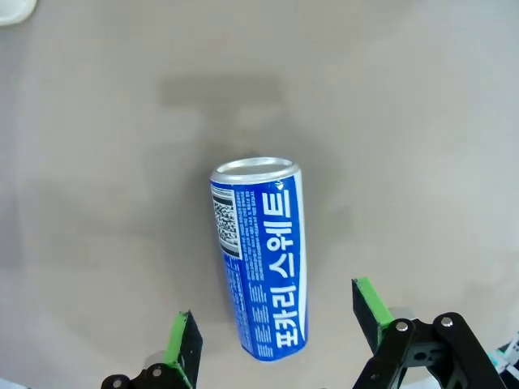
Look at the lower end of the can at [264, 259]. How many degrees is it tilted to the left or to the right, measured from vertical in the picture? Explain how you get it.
Ends: lower [276, 360]; upper [252, 157]
Result: Right by 7 degrees
